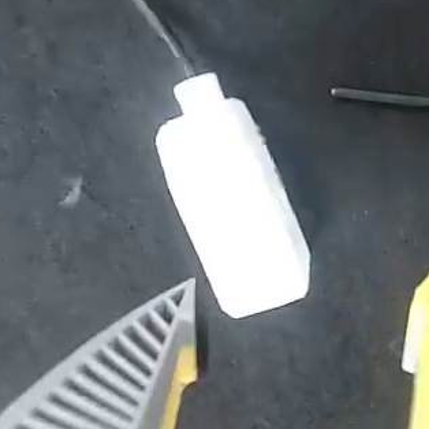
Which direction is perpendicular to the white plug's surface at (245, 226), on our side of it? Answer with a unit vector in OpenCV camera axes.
(-0.07, 0.22, -0.97)
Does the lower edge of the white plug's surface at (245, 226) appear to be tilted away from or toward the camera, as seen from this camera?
Away
